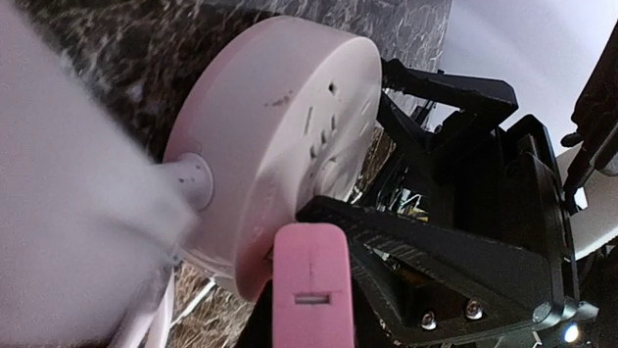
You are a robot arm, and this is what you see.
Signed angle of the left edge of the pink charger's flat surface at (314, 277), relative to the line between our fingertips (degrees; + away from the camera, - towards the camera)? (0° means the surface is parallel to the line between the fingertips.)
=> 0
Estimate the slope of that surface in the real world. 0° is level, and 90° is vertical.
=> 85 degrees
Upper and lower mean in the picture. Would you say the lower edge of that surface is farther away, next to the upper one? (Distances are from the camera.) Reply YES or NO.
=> NO
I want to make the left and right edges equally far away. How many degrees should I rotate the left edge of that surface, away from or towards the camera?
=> 0 degrees
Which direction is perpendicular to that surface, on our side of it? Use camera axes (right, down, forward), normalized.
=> [-0.02, -0.53, -0.85]
